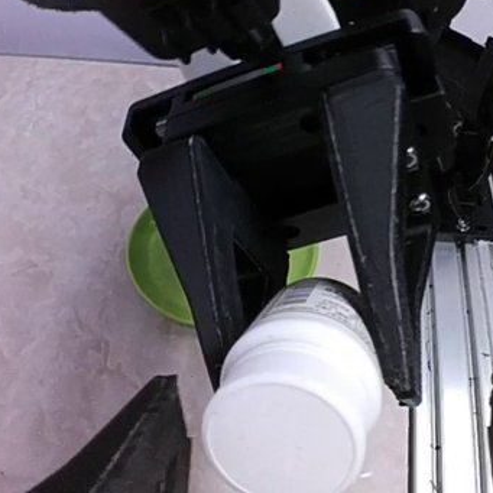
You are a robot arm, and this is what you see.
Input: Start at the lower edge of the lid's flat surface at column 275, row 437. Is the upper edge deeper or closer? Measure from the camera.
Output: closer
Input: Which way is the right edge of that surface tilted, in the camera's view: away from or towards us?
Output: towards
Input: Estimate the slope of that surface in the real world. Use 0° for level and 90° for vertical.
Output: 48°
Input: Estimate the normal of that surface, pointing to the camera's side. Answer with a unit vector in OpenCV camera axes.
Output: (-0.29, 0.13, -0.95)
